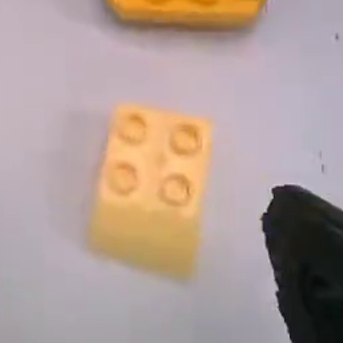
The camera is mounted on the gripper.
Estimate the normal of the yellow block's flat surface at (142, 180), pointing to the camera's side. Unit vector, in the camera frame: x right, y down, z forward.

(0.08, -0.18, -0.98)

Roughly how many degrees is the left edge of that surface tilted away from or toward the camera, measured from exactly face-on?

2 degrees toward

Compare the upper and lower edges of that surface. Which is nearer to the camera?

Lower

